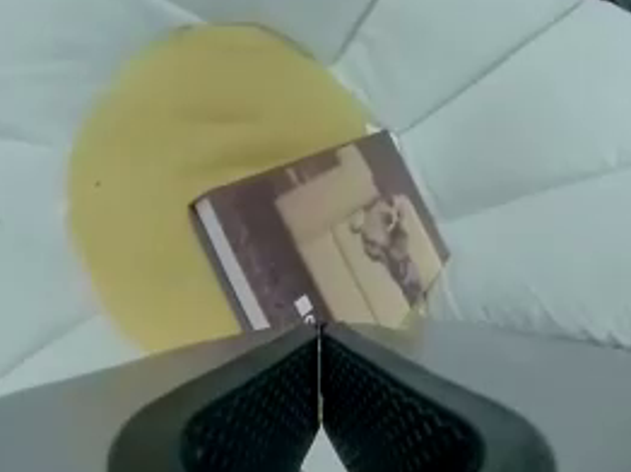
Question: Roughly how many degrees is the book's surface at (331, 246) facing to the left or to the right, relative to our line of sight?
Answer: 42 deg to the right

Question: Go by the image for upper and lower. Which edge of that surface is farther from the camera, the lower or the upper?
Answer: the upper edge

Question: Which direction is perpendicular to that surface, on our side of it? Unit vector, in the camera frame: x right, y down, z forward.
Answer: x=0.62, y=-0.22, z=-0.75

